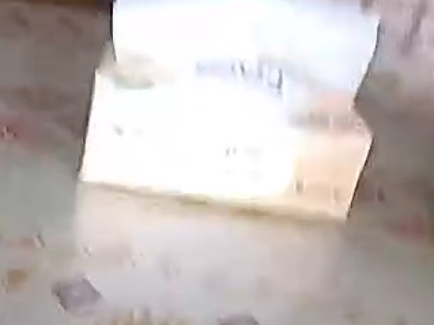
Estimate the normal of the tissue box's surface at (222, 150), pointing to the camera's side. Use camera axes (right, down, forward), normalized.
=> x=0.06, y=0.38, z=-0.92
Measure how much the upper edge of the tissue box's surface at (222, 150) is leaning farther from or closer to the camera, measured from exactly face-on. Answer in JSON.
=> {"direction": "closer", "degrees": 22}
